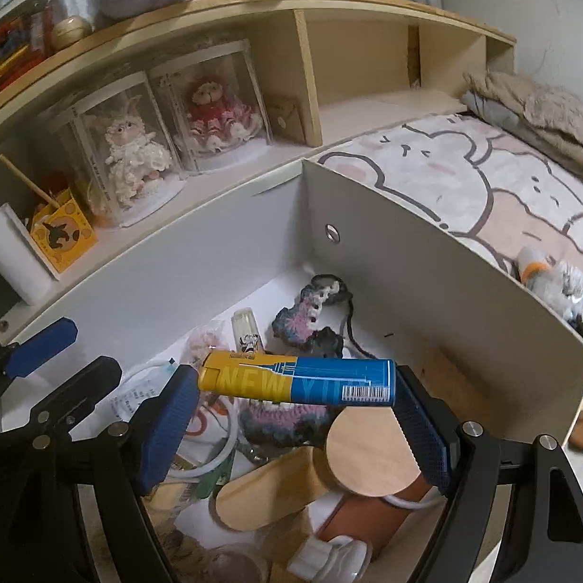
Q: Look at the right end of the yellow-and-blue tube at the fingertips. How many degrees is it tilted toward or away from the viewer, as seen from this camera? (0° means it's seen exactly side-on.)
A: Toward by 14 deg.
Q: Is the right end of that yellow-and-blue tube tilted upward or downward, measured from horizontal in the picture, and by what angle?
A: Down by 6 deg.
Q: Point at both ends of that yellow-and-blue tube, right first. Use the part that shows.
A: column 395, row 386 and column 199, row 367
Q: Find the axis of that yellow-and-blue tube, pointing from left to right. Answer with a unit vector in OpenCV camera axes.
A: (0.97, 0.03, -0.25)
